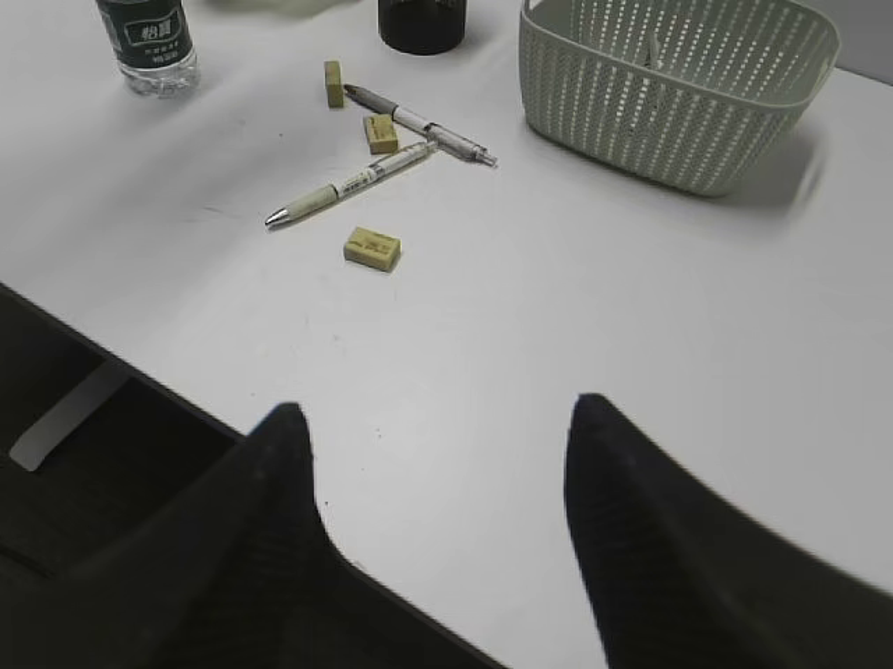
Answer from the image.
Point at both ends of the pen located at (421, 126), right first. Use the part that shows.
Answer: (496, 164) and (344, 85)
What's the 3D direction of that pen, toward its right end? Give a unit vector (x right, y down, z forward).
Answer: x=0.80, y=0.51, z=-0.32
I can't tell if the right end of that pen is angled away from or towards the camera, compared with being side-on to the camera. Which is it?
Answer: Towards the camera.
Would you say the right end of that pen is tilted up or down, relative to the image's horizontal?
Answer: Down.
